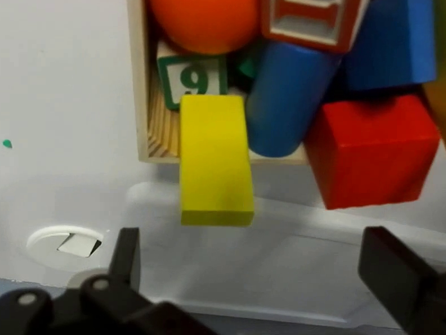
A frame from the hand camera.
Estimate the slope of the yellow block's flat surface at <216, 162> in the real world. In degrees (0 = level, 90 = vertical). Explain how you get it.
Normal (right, down, forward): (0.07, -0.45, -0.89)
Up: (0.07, 0.75, -0.66)
Result: 75°
